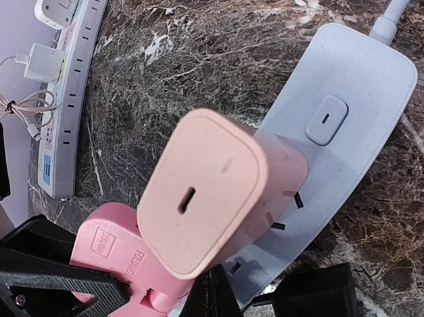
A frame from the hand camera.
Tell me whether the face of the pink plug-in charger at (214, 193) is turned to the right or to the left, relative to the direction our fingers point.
Left

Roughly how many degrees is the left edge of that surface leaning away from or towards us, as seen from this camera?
Away by 33 degrees

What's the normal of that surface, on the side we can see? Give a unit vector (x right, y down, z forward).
(-0.56, -0.04, -0.83)

